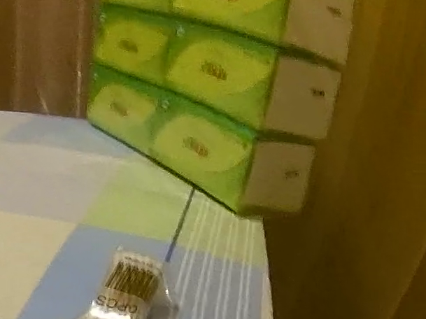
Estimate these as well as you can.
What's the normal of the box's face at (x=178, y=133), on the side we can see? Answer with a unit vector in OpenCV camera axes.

x=-0.71, y=-0.02, z=-0.70

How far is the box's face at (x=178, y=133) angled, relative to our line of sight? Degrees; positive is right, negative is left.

-49

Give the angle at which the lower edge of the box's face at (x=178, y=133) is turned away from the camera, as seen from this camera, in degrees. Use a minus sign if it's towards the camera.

-2

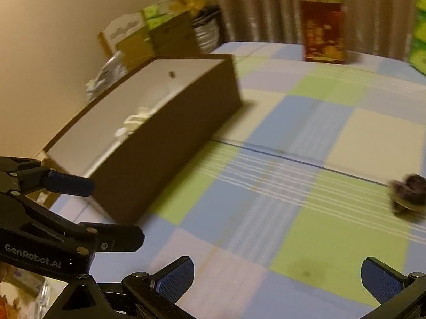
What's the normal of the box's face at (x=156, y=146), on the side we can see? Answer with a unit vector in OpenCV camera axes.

x=0.77, y=0.27, z=-0.58

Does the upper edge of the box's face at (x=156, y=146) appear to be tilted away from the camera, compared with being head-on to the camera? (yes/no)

no

